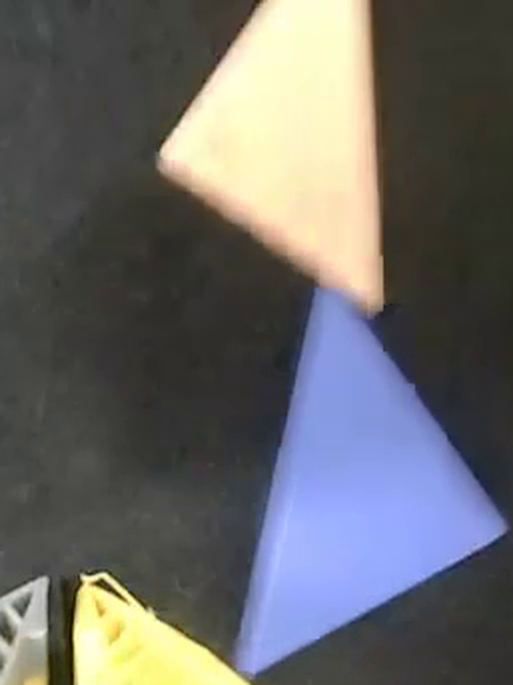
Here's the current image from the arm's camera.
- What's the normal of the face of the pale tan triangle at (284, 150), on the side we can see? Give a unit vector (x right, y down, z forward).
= x=0.15, y=0.38, z=-0.91
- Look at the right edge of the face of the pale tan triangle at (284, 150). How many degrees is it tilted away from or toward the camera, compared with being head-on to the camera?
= Away from the camera by 10°.
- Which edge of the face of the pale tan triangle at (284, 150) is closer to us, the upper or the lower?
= The upper edge.
